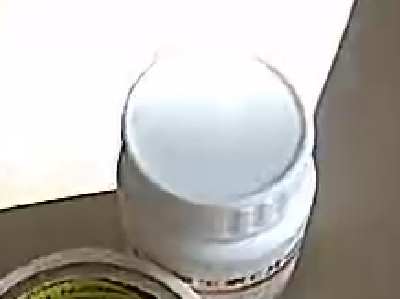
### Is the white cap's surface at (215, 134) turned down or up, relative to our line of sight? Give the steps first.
Normal (right, down, forward): x=-0.02, y=-0.43, z=-0.90
Result: up

